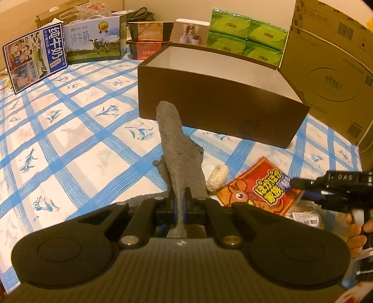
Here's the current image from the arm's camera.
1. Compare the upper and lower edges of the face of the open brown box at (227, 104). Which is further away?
lower
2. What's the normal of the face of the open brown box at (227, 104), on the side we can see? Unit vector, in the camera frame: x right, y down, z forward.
x=-0.17, y=0.70, z=-0.69
